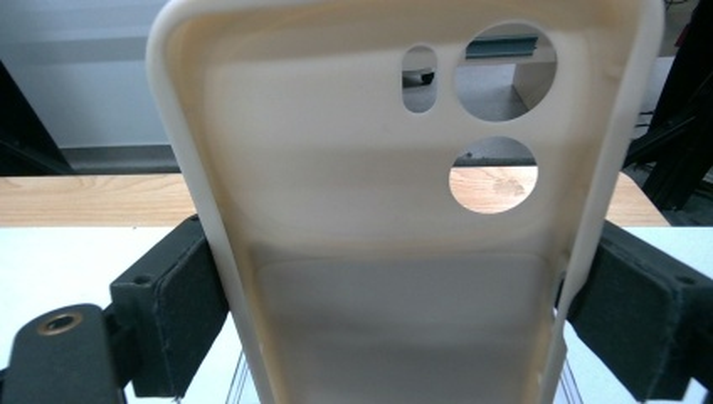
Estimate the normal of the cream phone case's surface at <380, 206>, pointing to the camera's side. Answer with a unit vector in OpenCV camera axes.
[-0.05, 0.42, -0.90]

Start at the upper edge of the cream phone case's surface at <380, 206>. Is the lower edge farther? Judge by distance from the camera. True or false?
True.

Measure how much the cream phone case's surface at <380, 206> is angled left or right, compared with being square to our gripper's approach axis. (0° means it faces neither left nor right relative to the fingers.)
3 degrees left.

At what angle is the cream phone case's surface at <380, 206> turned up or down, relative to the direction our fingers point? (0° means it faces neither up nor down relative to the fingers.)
7 degrees down.

